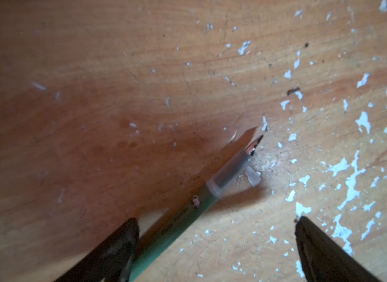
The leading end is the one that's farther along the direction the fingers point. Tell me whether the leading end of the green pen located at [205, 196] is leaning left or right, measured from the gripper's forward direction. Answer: Right.
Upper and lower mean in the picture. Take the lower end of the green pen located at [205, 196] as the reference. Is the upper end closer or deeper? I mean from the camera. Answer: Closer.
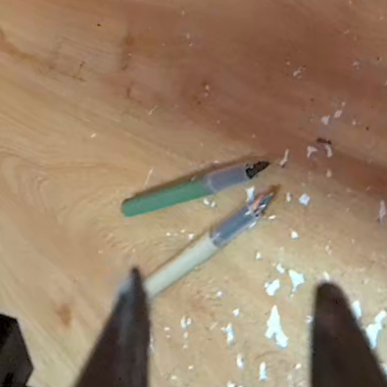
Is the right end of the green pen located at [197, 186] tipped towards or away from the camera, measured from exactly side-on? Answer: Towards.
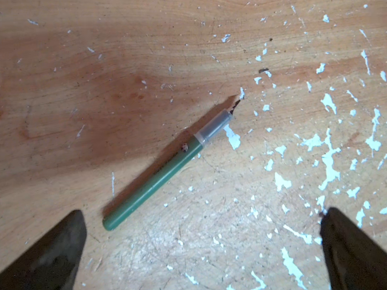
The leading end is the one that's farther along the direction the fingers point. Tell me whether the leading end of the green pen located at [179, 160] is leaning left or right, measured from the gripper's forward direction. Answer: Right.
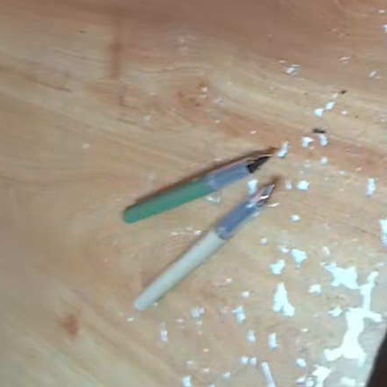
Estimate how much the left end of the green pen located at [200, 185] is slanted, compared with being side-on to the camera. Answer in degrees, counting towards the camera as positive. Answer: -49
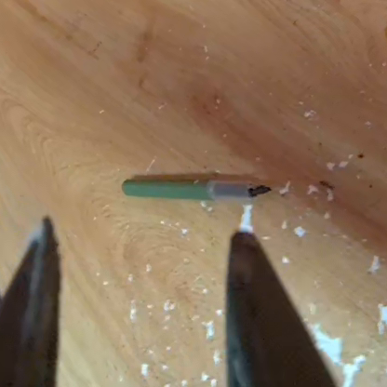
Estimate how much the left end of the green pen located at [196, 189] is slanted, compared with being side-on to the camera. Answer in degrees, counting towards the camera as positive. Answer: -40
